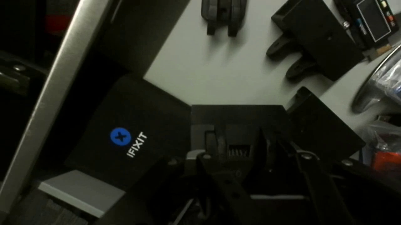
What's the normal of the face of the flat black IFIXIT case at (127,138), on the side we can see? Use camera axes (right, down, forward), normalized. (0.08, 0.41, -0.91)
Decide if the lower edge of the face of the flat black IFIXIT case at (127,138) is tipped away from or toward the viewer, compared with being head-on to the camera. Away
